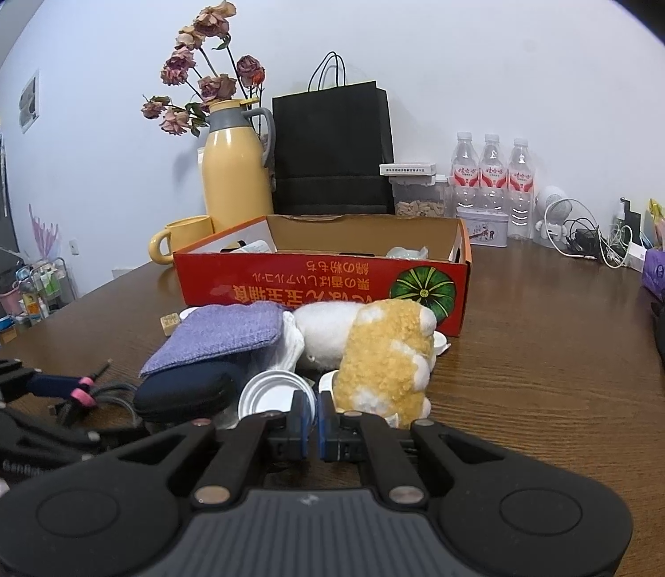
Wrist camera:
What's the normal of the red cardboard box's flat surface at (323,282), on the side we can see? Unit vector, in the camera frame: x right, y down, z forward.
[-0.33, 0.41, -0.85]
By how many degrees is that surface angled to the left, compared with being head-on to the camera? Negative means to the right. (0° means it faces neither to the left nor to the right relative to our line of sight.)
22
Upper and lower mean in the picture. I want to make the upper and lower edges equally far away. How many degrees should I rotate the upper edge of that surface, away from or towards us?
turn it away from us by 25°
